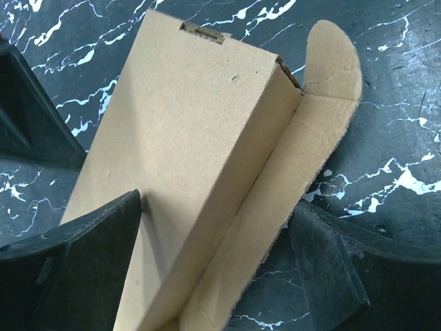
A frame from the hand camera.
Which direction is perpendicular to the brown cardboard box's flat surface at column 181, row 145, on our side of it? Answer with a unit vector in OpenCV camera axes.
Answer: x=-0.51, y=-0.04, z=-0.86
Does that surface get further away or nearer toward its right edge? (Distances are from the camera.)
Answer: nearer
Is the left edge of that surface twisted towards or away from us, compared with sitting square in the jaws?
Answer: away
